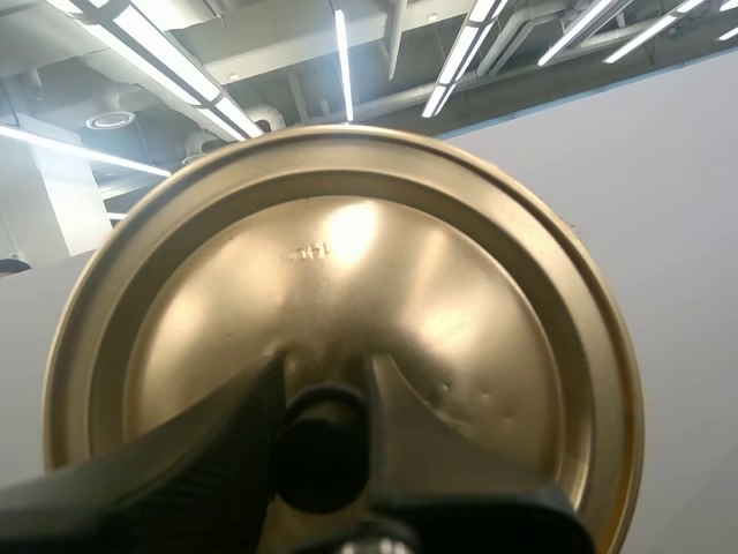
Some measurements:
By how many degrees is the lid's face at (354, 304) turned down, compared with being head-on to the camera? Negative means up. 0
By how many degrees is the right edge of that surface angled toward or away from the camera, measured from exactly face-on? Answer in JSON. {"direction": "toward", "degrees": 2}
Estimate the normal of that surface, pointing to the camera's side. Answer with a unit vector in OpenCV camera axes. [-0.01, -0.06, -1.00]
